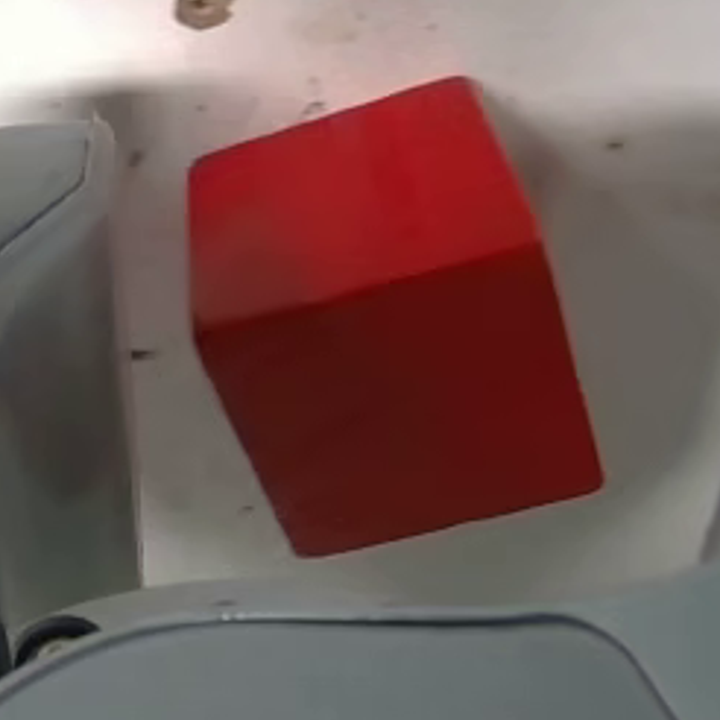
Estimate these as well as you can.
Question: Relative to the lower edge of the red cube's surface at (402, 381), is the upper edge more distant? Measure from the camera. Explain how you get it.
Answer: Normal (right, down, forward): (0.17, 0.57, -0.80)
Result: no

